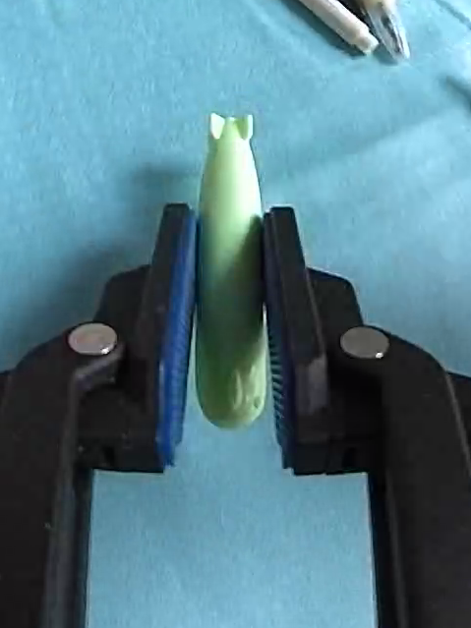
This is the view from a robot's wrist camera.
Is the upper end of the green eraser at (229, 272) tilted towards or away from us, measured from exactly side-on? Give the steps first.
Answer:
Ends: upper (227, 115); lower (231, 428)
Axis, lower to upper (right, down, forward): [-0.01, -0.99, 0.13]
Result: away
